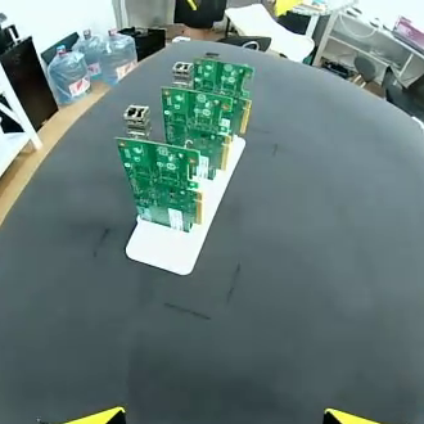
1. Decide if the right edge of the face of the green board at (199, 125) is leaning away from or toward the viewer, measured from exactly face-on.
toward the viewer
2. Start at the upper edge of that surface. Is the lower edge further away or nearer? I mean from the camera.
further away
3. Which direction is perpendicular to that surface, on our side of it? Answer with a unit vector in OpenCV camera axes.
x=-0.31, y=0.78, z=-0.55
